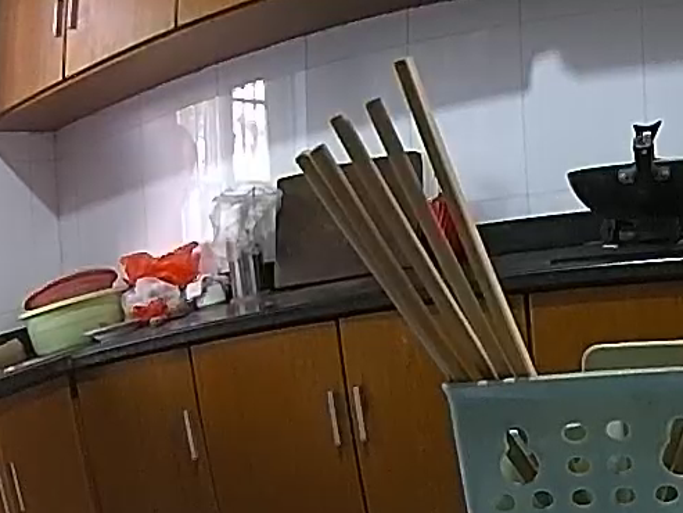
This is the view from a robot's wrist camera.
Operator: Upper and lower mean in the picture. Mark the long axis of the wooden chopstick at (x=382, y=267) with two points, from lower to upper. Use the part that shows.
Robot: (x=463, y=383) and (x=305, y=150)
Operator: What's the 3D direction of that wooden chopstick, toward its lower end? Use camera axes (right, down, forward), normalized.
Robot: (0.58, 0.80, 0.13)
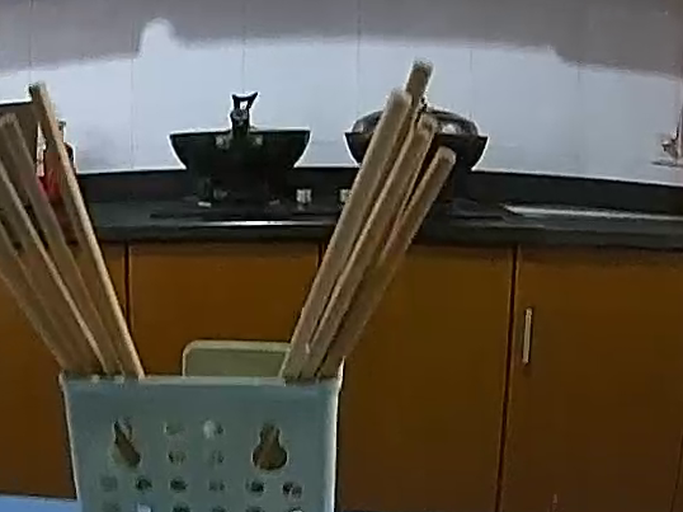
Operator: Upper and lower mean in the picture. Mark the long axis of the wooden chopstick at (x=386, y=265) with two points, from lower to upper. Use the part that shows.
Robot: (x=324, y=383) and (x=448, y=148)
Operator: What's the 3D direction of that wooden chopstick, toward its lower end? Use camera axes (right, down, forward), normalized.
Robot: (-0.39, 0.80, 0.45)
